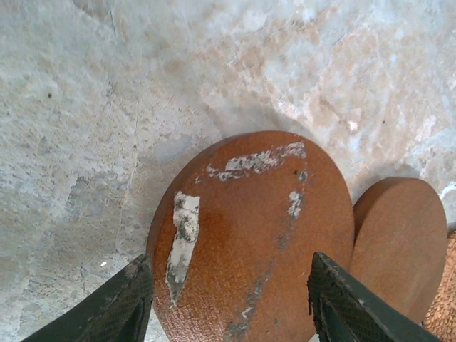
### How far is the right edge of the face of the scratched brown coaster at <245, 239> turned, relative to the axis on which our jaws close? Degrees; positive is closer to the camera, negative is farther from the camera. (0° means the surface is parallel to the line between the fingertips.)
-29

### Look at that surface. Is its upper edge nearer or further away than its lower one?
Nearer

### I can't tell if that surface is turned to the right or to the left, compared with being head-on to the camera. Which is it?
To the right

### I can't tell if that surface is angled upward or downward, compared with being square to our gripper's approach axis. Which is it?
Upward

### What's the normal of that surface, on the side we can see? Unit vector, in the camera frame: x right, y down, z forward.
x=0.48, y=0.08, z=-0.87

